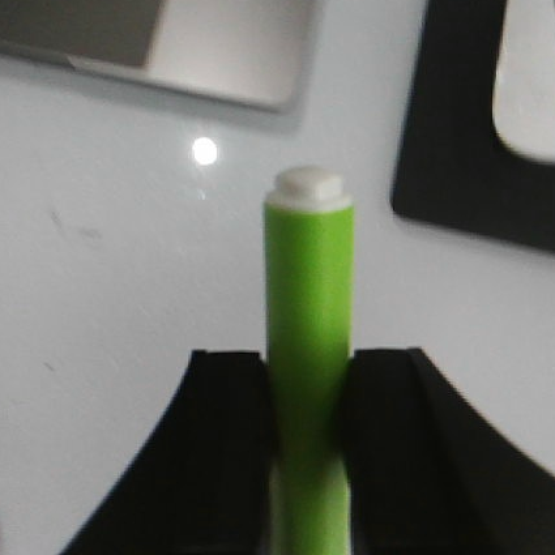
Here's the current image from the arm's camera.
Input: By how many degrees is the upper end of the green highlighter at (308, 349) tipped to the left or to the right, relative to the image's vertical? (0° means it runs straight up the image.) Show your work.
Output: Ends: upper (308, 167); lower (308, 554)
Result: 0 deg
